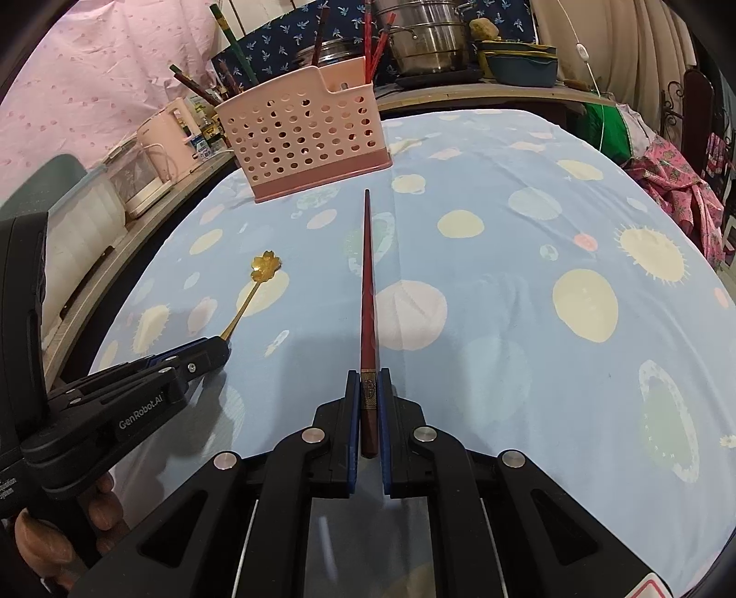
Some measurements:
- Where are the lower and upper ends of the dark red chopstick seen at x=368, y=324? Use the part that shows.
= x=370, y=458 and x=367, y=189
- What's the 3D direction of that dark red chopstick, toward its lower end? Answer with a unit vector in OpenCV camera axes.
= (0.01, 0.68, -0.73)
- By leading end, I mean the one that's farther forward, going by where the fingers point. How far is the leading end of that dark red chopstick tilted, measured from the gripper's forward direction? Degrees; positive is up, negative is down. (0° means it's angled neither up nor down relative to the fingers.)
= 30
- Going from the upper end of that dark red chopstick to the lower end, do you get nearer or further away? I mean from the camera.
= Nearer
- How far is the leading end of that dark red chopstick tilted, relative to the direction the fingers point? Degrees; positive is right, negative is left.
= -1
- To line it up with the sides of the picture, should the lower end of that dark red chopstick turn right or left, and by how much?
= Turn it left by 1 deg
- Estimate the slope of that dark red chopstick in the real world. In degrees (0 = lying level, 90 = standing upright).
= 4 deg
